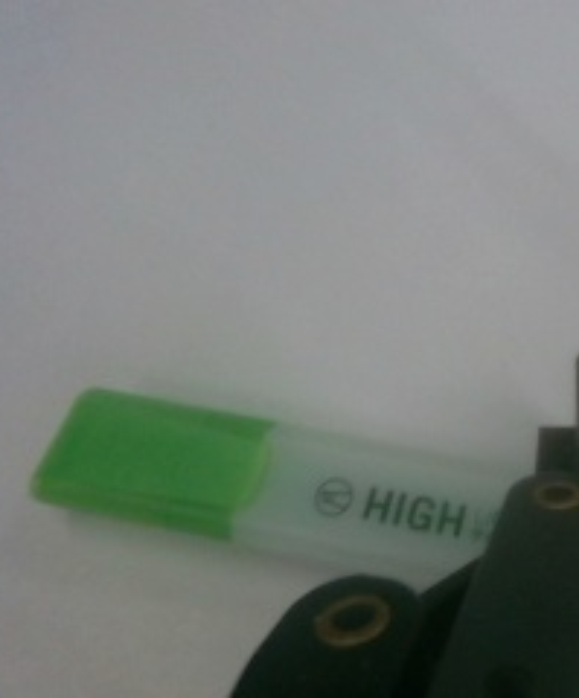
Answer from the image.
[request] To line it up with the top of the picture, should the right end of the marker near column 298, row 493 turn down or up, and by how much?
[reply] Turn it 11° up.
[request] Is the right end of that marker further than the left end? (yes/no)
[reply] No.
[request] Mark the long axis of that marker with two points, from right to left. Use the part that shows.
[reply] column 499, row 534 and column 48, row 443
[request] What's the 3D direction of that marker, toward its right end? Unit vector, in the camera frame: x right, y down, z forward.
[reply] [0.90, 0.20, -0.40]
